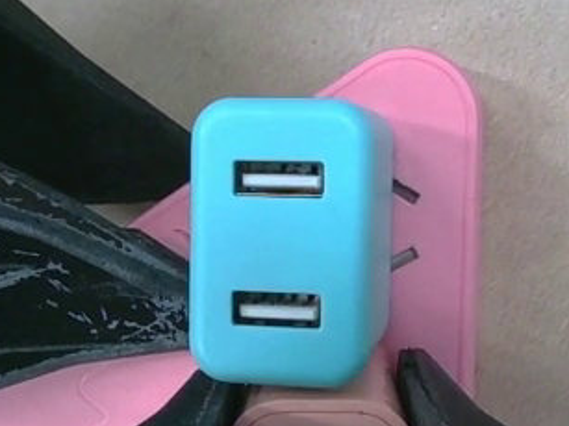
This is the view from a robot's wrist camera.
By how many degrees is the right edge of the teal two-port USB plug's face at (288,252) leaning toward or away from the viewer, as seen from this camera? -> 8° toward the viewer
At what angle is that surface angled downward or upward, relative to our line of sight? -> 5° downward
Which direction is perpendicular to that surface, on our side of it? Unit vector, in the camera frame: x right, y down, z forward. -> [-0.14, 0.04, -0.99]
